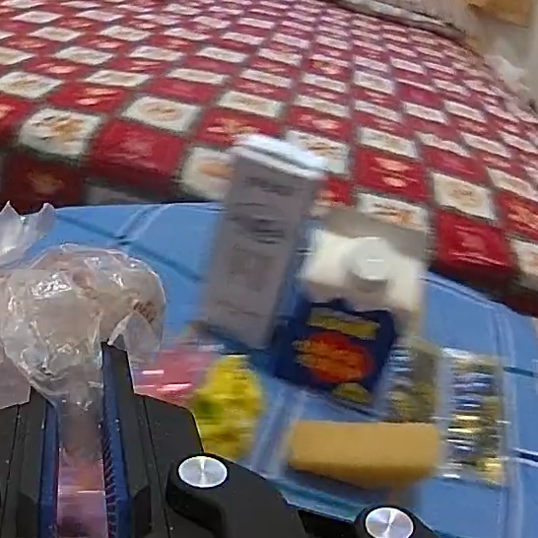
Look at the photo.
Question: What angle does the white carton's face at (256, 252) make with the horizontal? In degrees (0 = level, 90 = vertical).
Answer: 89°

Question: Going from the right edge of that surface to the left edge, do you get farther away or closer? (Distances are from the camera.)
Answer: farther away

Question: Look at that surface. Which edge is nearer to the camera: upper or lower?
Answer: upper

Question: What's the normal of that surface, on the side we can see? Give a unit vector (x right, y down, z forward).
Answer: x=-0.26, y=0.45, z=-0.85

